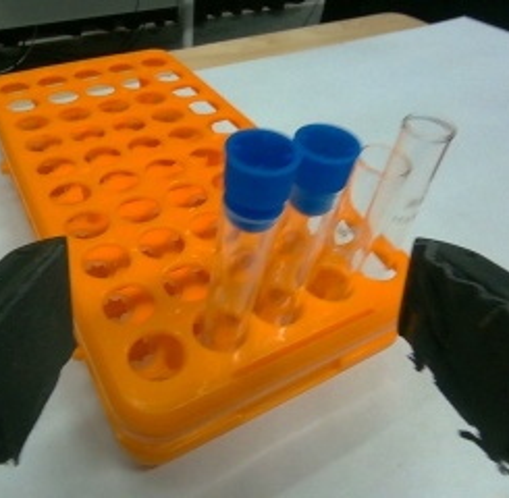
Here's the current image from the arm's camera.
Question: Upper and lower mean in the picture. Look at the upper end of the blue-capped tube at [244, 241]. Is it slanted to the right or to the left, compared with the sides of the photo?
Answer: right

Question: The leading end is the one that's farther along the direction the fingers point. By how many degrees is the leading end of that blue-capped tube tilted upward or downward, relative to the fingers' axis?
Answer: down by 58 deg

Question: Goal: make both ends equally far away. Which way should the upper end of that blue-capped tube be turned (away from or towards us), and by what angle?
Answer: turn it away from us by 51 deg

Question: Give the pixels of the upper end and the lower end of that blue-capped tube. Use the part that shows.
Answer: [269, 130] and [219, 350]

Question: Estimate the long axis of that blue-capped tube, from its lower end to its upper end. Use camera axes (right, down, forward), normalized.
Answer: [0.16, -0.65, -0.75]

